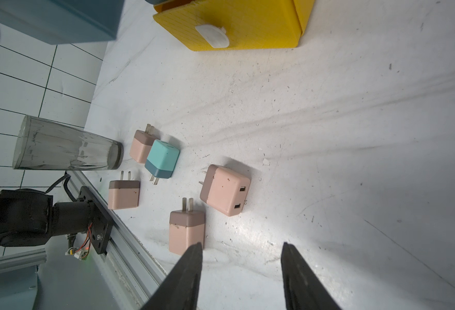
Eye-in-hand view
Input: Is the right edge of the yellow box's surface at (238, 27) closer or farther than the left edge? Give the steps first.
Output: Normal (right, down, forward): [-0.30, 0.95, 0.03]
Result: closer
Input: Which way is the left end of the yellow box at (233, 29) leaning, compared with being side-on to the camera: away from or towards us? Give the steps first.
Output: Ends: left (155, 27); right (308, 30)
Axis, right to left (right, down, forward): [-0.84, -0.28, 0.46]
Result: away from us
